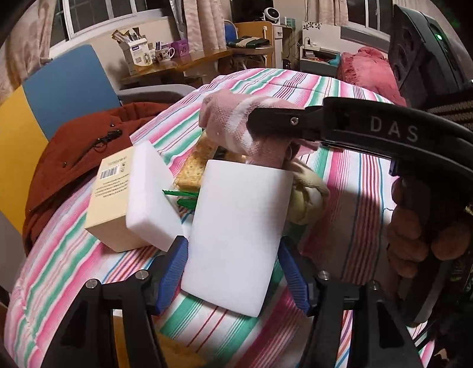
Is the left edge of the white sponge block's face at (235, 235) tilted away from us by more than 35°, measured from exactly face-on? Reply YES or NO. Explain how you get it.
Normal (right, down, forward): [-0.26, -0.23, -0.94]
Result: NO

